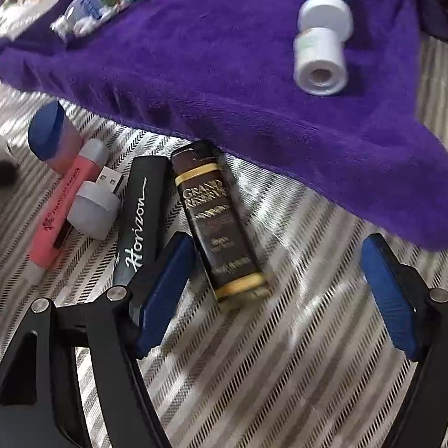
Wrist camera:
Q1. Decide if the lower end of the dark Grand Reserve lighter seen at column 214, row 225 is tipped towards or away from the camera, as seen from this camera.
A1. towards

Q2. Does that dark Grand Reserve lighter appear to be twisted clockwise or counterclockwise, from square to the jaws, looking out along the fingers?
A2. counterclockwise

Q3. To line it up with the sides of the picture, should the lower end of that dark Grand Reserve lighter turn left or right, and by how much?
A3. turn it 20 degrees left

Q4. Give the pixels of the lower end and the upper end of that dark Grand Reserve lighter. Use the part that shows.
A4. column 245, row 304 and column 188, row 144

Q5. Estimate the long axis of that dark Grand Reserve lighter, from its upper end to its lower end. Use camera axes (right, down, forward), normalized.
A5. [0.33, 0.88, -0.34]

